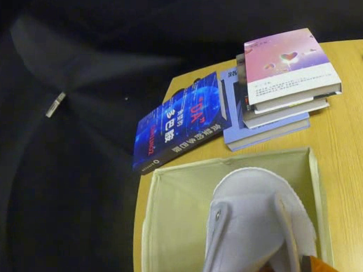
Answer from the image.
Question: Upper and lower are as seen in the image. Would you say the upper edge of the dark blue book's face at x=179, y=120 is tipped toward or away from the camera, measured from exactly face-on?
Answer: Away from the camera.

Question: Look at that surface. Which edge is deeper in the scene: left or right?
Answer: The left edge.

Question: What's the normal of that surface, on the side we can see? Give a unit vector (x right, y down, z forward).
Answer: [-0.69, -0.44, -0.58]

